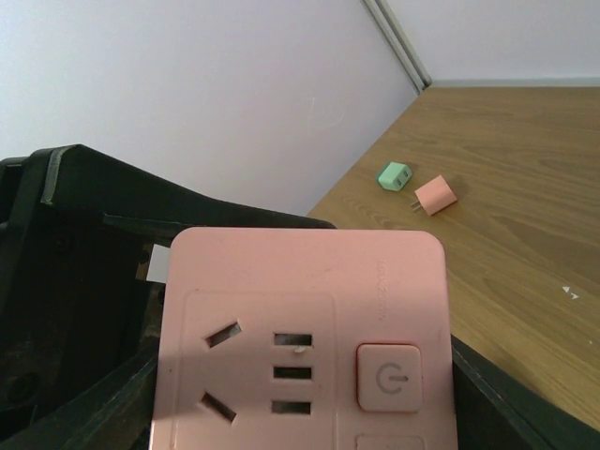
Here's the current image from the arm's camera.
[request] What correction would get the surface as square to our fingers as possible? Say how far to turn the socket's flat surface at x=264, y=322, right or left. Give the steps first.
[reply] Normal (right, down, forward): [-0.04, -0.23, -0.97]
Fingers: [0.00, -0.44, 0.90]
Result: turn it 2° right
